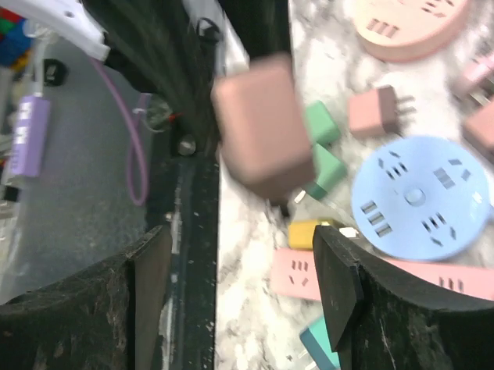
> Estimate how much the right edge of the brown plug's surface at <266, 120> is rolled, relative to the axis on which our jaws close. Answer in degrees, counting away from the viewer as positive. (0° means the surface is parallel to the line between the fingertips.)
18
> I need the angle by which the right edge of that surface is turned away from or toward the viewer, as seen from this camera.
Away from the viewer by 20°.
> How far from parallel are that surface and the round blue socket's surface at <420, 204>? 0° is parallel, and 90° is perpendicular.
54°.
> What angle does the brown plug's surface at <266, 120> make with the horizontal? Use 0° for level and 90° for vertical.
54°.
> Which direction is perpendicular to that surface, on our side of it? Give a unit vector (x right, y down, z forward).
(0.28, 0.15, -0.95)
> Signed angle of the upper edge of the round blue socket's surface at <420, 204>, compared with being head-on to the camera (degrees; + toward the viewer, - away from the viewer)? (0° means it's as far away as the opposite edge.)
-12
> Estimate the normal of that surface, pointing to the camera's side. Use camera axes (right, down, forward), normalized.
(-0.53, -0.25, -0.81)
